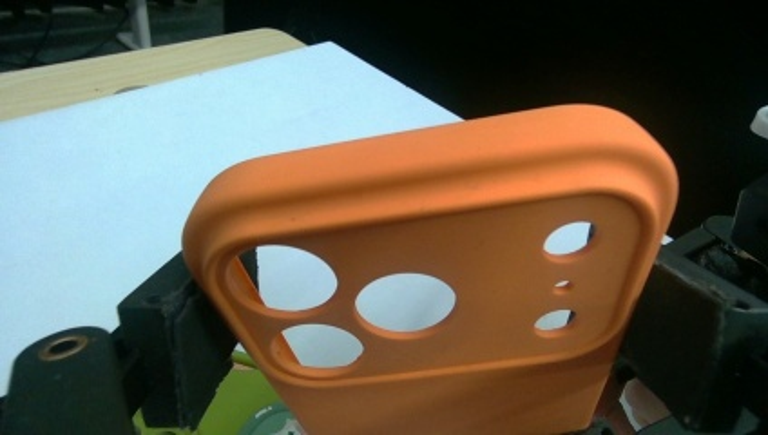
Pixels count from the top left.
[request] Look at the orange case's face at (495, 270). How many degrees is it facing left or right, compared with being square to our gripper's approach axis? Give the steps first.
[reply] Normal (right, down, forward): [0.01, 0.62, -0.79]
Fingers: [0.00, -0.30, 0.95]
Result: Right by 1°
